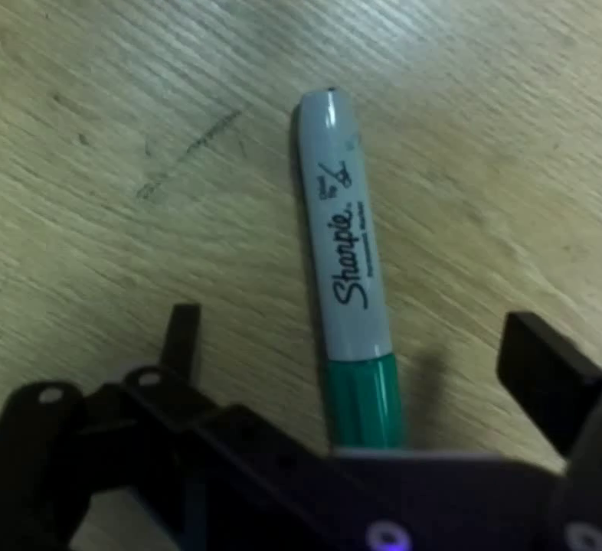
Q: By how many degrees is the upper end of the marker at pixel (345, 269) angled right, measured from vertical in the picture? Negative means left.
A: -8
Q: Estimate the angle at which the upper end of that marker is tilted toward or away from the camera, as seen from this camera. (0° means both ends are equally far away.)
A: Toward the camera by 5°.
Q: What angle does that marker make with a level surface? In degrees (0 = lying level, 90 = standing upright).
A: 3°.
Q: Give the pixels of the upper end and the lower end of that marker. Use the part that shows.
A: (320, 89) and (370, 451)
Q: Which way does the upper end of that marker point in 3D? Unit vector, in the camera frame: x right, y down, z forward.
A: (-0.14, -0.99, -0.08)
